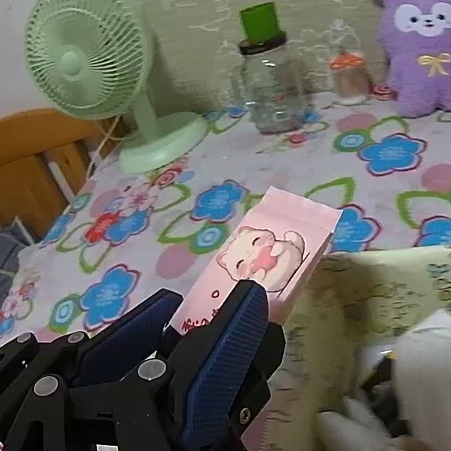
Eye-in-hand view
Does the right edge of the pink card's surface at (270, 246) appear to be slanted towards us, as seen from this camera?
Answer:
yep
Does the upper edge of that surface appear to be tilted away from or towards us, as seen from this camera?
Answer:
away
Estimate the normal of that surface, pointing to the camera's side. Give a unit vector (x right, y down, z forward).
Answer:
x=-0.40, y=-0.57, z=-0.72
